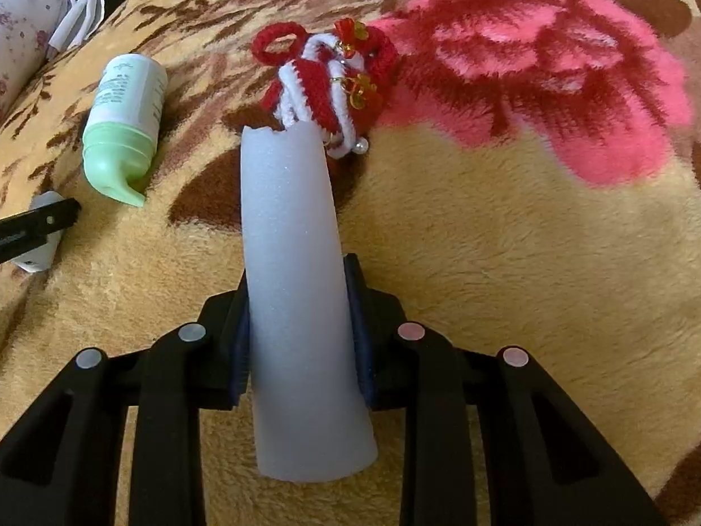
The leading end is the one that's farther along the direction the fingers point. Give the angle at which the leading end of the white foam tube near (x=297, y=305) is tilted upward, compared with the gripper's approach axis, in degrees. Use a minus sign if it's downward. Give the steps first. Ends: upper (x=278, y=124); lower (x=318, y=482)
Axis, lower to upper (right, down, forward): [-0.16, -0.96, 0.23]
Fingers: [-0.13, -0.47, 0.88]
Result: 47
